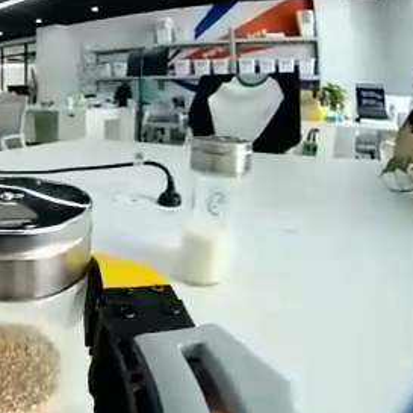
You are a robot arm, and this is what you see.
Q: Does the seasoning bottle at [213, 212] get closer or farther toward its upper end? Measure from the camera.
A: closer
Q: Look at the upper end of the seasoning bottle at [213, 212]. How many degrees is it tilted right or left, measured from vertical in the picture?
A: 9° right
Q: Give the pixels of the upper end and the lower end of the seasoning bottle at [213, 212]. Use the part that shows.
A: [220, 137] and [198, 285]
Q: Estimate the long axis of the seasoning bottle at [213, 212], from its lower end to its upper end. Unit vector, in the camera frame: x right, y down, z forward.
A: (0.10, -0.93, -0.34)
